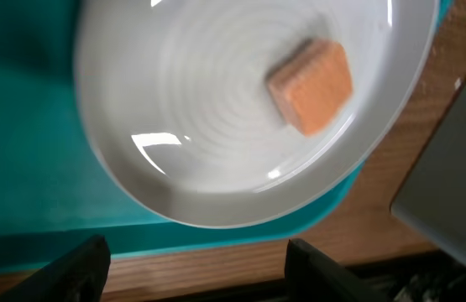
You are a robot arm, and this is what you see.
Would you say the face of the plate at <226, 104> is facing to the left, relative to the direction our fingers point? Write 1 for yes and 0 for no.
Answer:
0
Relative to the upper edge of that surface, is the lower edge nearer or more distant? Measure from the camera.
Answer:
More distant.
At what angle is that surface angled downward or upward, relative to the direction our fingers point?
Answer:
6 deg down.
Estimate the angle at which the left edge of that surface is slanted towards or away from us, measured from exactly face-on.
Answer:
24 deg towards.
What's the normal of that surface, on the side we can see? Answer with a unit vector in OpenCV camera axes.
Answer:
x=0.39, y=0.50, z=-0.77
